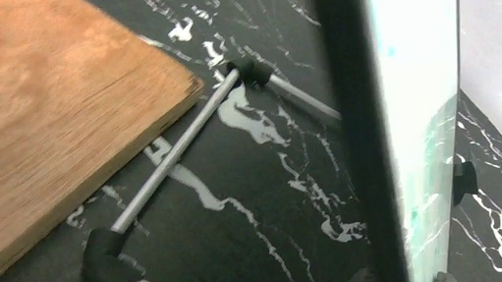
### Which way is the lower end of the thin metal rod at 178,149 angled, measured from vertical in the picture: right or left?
Left.

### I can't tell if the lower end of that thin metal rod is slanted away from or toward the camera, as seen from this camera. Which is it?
Toward.

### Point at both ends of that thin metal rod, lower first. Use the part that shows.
115,232 and 237,71

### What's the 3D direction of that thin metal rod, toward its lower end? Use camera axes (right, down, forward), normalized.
[-0.35, 0.60, -0.72]

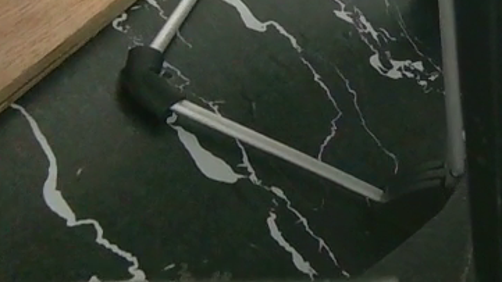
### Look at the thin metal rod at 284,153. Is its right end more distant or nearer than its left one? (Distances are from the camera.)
More distant.

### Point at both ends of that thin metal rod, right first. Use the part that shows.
385,198 and 174,103

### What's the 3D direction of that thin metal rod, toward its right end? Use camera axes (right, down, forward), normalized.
[0.89, 0.44, 0.12]

